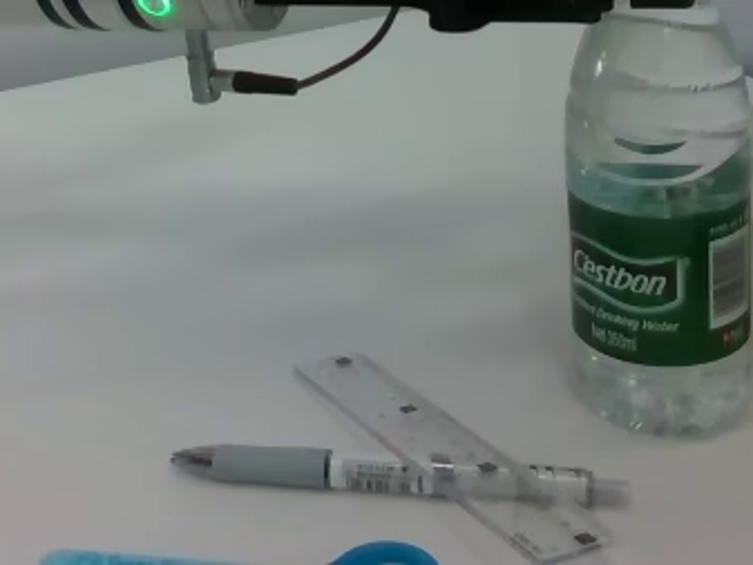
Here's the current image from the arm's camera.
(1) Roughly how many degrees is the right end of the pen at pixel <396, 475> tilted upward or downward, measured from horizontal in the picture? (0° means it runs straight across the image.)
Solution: down by 4 degrees
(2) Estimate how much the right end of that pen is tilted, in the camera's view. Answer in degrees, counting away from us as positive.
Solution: -10
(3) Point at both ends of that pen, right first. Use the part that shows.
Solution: <626, 490> and <172, 461>
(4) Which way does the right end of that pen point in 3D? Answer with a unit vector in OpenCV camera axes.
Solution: (0.98, 0.02, -0.18)
